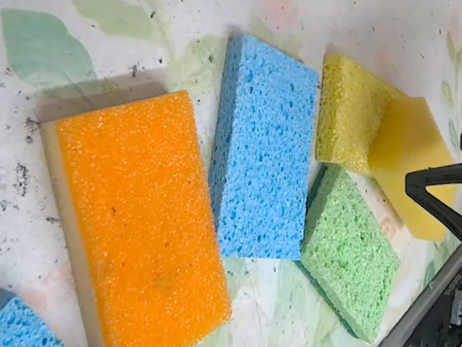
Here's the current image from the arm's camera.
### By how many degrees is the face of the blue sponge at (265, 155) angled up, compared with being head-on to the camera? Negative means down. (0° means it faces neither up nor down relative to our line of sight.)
-1

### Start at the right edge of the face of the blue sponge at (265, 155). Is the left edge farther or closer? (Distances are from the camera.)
Closer

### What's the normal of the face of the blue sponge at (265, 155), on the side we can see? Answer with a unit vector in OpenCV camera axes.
(0.68, 0.04, -0.73)

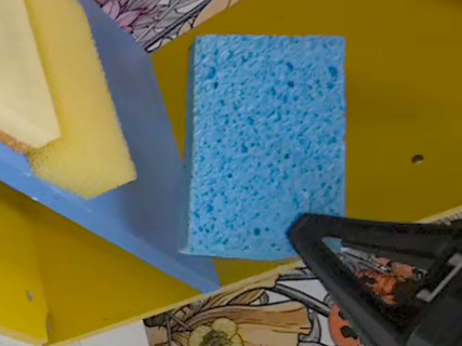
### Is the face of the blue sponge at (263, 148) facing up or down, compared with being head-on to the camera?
Up

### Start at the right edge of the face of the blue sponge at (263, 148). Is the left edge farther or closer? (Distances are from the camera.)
Closer

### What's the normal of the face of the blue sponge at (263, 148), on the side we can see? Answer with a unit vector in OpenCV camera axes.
(0.34, -0.35, -0.87)

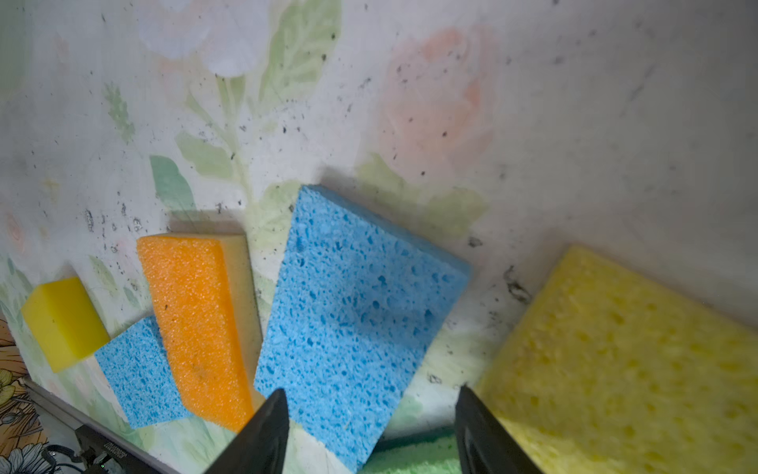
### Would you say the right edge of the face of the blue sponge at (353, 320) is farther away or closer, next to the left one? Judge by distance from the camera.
Closer

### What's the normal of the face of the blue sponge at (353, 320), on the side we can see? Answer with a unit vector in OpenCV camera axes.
(-0.38, 0.21, -0.90)

